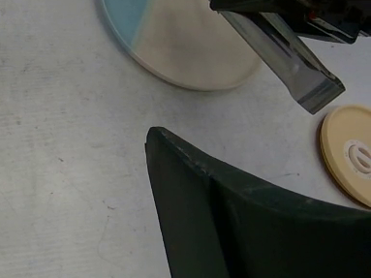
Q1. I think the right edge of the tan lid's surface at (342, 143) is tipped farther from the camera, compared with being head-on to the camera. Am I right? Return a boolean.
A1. true

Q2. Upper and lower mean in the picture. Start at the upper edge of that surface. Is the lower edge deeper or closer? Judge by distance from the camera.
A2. closer

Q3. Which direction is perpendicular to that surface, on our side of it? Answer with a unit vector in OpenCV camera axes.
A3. [0.54, -0.32, -0.78]

